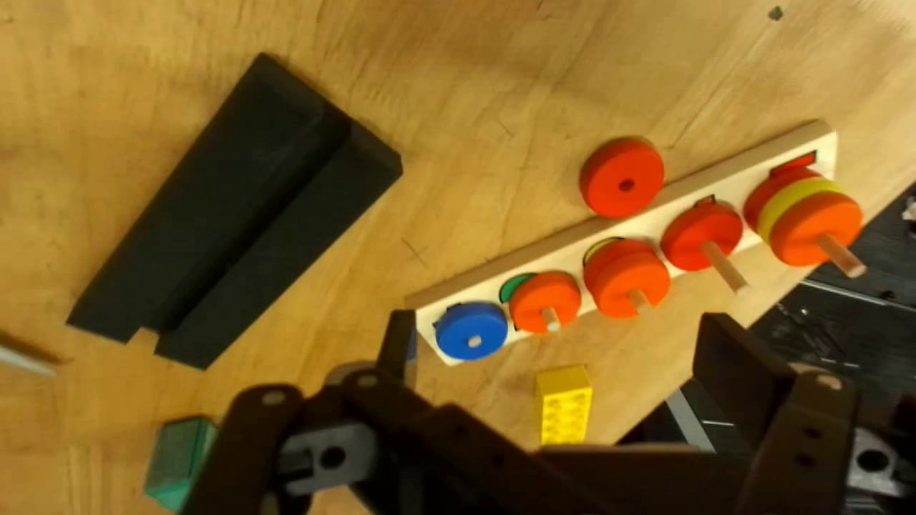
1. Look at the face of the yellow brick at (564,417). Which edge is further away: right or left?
The right edge
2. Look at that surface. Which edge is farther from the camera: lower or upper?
The lower edge
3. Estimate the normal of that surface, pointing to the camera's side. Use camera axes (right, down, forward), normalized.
[0.10, 0.62, -0.78]
